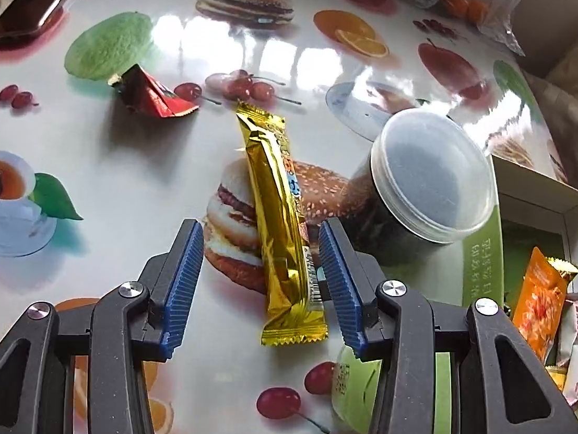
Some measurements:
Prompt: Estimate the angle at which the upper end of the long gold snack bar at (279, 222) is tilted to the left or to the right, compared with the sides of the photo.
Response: to the left by 10°

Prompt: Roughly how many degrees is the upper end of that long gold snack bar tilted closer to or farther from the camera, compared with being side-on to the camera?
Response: farther from the camera by 23°

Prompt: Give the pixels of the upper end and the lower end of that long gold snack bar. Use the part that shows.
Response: (256, 99) and (301, 344)

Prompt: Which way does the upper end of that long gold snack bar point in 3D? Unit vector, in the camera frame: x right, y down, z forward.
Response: [-0.18, -0.92, 0.34]

